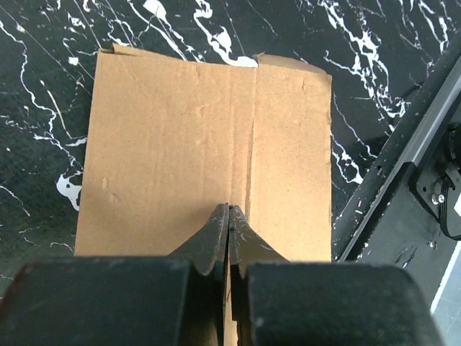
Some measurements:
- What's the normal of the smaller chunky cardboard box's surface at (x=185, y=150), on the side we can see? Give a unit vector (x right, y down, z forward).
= x=0.10, y=-0.11, z=-0.99
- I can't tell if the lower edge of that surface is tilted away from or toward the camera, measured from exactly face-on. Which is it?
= toward the camera
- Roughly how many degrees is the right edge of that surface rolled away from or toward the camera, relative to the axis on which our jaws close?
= 5 degrees away from the camera
